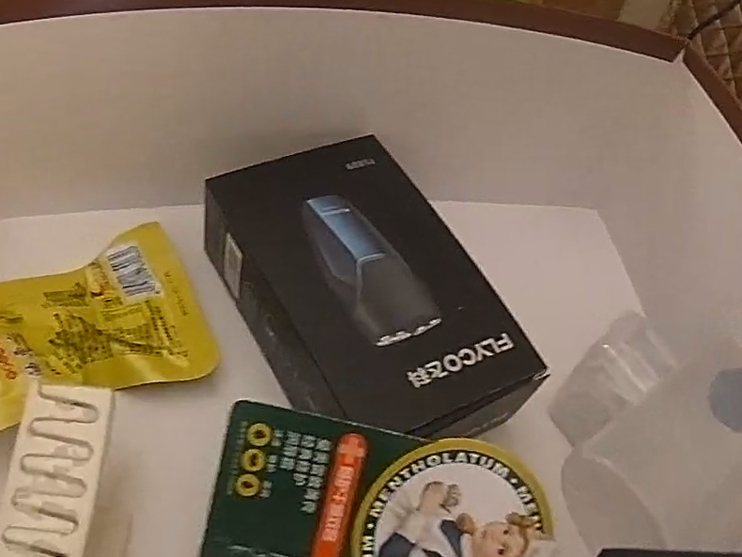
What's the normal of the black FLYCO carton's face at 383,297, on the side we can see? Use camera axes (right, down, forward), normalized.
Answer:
x=0.19, y=-0.60, z=-0.77
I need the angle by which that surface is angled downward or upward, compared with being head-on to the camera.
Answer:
Up by 37 deg.
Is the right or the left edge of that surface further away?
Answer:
Right.
